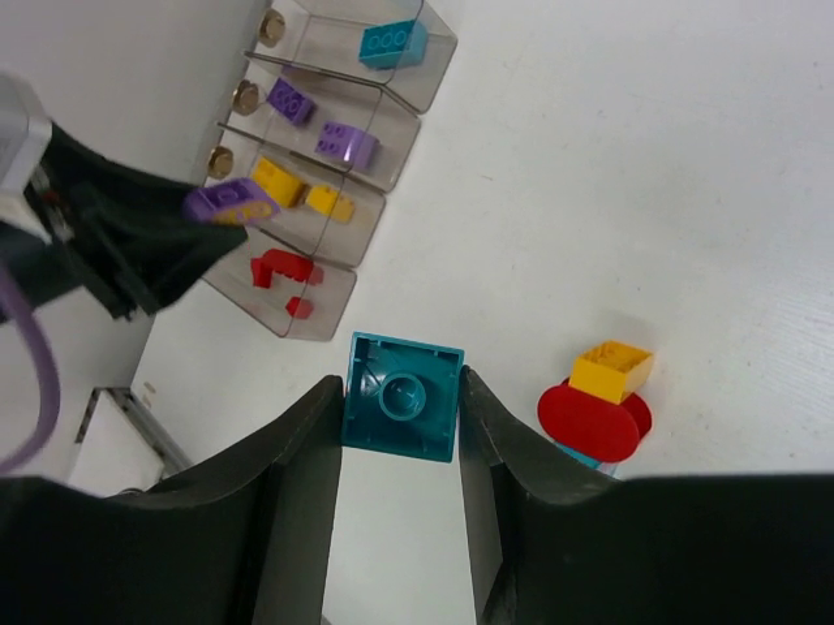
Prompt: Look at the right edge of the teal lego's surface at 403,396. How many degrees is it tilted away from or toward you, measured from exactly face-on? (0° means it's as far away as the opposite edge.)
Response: 4 degrees toward

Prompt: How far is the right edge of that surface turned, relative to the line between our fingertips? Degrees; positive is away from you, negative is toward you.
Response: -1

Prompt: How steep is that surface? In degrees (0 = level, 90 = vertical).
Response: 32 degrees

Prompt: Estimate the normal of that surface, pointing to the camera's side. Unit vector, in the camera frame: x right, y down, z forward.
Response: (-0.04, -0.15, -0.99)

